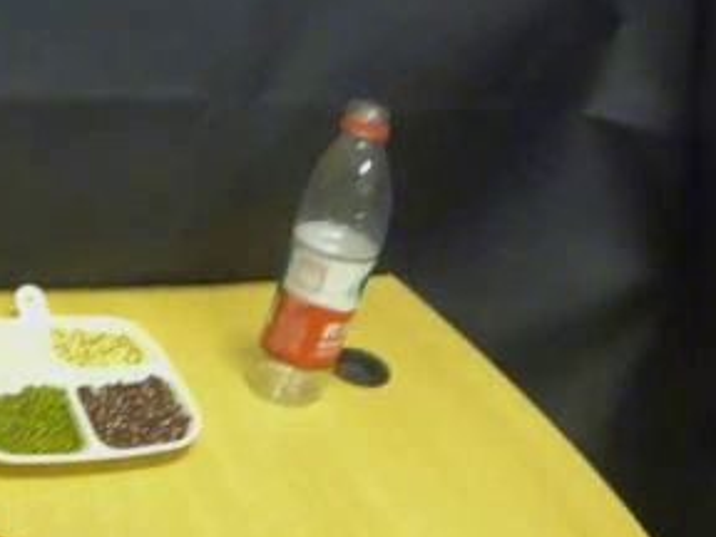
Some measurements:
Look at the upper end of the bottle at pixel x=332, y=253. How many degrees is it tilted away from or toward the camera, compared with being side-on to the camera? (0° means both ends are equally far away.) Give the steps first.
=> Ends: upper x=371, y=101; lower x=276, y=402
Axis, lower to upper (right, down, forward): (0.30, -0.93, -0.22)
Result: Toward the camera by 12 degrees
